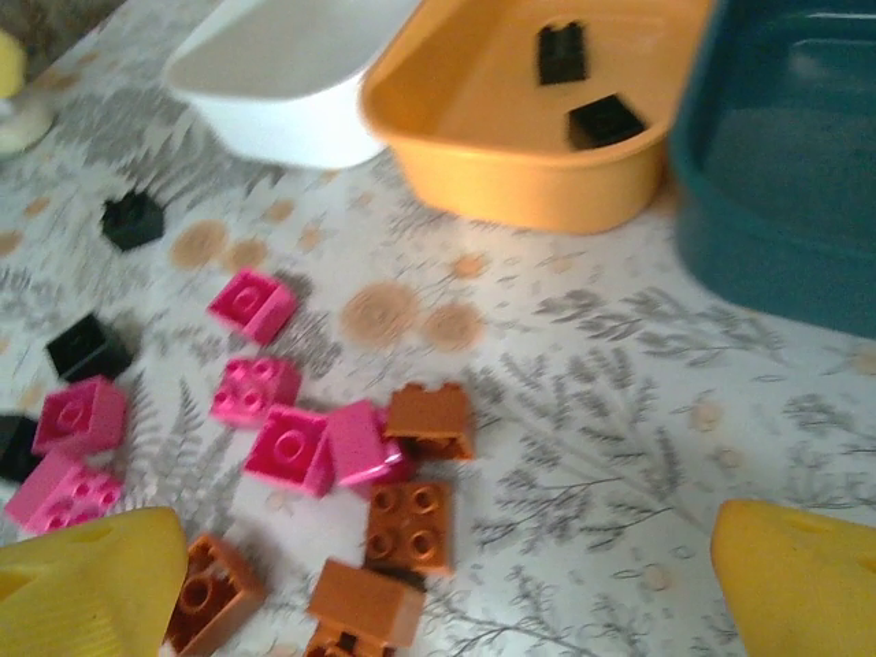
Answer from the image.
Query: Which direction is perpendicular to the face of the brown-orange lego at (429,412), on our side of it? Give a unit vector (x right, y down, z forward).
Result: (-0.20, -0.54, -0.82)
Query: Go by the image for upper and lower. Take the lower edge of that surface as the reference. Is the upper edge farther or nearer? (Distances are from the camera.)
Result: farther
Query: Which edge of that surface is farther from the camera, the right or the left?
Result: the left edge
